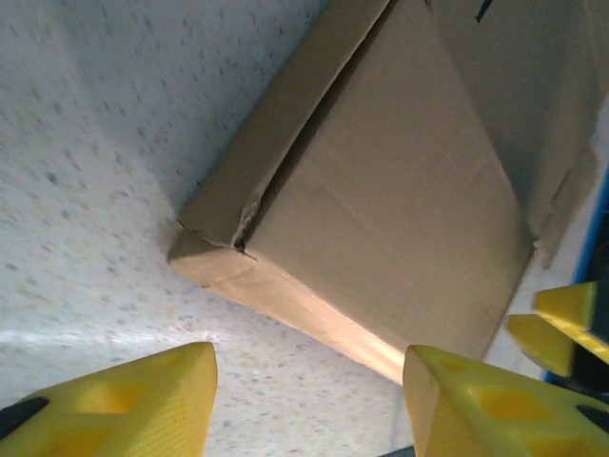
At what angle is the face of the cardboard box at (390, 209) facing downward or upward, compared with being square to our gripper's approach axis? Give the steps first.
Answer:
Normal (right, down, forward): x=0.62, y=0.17, z=-0.76
Fingers: x=0.02, y=-0.46, z=0.89
Result: Upward by 14 deg.
